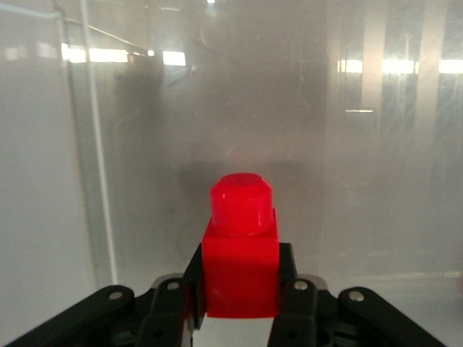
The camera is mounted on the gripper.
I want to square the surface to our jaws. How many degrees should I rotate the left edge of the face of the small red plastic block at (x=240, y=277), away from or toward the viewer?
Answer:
turn it 1 deg away from the viewer
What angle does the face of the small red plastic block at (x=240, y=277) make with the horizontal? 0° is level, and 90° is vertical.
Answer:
9 deg
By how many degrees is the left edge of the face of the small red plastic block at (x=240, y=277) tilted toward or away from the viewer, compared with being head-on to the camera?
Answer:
4 deg away
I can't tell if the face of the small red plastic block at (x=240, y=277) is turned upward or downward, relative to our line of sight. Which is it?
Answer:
down
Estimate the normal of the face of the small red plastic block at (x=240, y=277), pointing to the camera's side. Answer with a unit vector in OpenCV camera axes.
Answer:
(-0.09, 0.15, -0.98)
